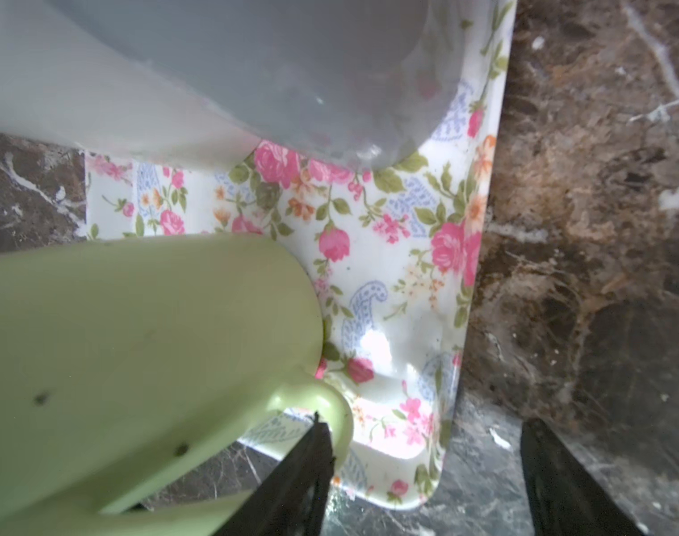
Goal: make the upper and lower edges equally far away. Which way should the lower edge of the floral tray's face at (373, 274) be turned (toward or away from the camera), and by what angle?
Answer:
turn it toward the camera by 9 deg
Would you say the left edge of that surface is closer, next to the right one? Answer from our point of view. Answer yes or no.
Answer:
no
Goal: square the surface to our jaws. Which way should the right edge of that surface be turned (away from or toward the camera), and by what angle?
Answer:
turn it away from the camera by 18 deg
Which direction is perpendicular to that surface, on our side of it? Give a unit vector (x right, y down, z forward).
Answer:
(-0.55, 0.11, -0.82)
